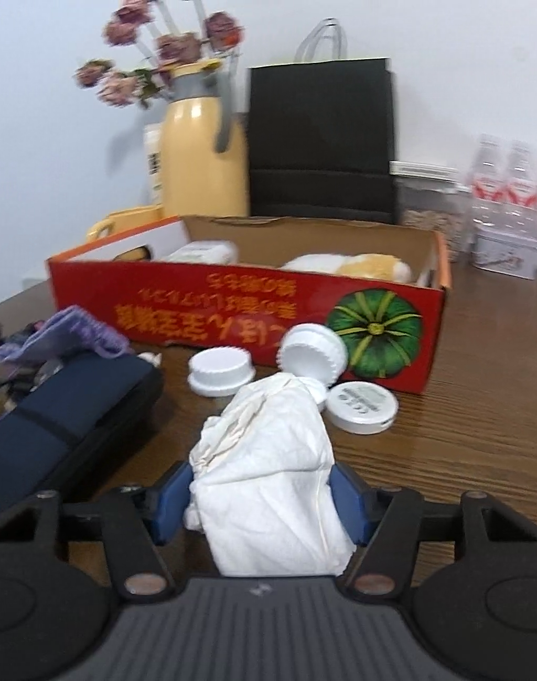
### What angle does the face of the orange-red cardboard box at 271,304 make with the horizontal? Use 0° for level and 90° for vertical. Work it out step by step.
Normal (right, down, forward): (-0.38, 0.44, -0.81)
Up: (-0.02, -0.90, -0.44)
Result: 88°

